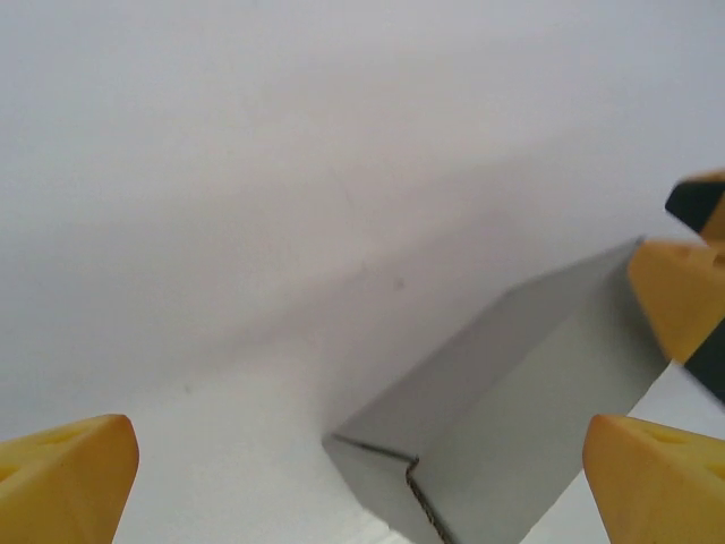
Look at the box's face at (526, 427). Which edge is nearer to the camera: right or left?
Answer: left
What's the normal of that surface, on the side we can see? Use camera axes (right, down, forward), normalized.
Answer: x=0.29, y=-0.27, z=-0.92
